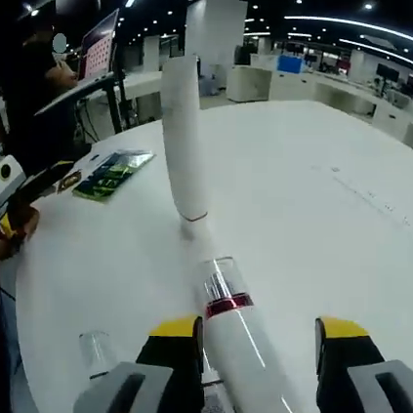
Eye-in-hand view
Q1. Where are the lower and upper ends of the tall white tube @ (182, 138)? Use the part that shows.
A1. (194, 220) and (178, 57)

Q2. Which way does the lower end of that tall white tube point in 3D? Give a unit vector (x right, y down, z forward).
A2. x=0.10, y=0.80, z=0.60

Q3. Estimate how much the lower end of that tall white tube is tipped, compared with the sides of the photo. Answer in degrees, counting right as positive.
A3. 5

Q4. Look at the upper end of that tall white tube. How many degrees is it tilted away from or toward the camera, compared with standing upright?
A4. 6° away from the camera.

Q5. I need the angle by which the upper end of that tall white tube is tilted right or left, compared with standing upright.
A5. 0°.

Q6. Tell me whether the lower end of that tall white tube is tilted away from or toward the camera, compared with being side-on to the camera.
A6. Away from the camera.

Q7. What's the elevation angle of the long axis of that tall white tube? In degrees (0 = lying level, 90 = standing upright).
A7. 84°.

